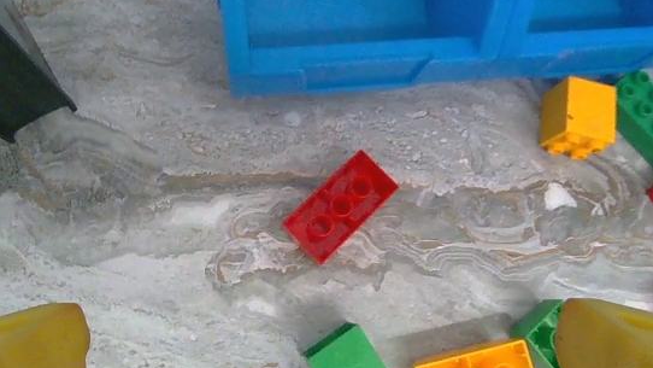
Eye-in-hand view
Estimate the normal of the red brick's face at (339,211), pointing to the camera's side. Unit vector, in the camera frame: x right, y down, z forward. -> x=0.10, y=-0.16, z=-0.98
